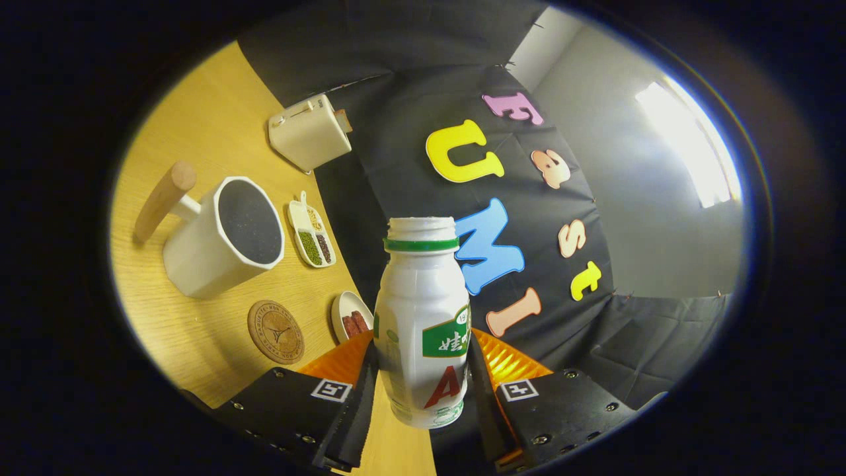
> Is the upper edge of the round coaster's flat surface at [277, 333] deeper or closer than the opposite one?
deeper
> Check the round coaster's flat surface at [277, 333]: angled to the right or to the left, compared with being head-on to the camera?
right
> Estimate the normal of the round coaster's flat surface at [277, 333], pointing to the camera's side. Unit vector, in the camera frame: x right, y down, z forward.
(0.89, -0.44, 0.09)
